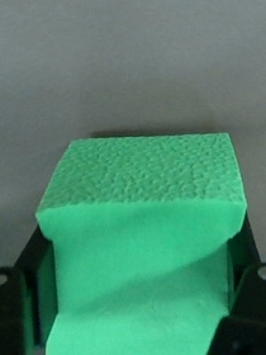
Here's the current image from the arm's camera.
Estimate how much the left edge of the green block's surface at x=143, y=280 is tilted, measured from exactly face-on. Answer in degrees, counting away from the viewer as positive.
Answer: 4
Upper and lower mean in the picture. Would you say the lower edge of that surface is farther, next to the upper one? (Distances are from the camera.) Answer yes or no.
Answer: yes
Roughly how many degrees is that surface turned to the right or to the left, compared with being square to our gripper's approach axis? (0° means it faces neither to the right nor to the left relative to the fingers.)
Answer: left by 1°
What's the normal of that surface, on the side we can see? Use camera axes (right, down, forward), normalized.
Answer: (-0.09, 0.33, -0.94)
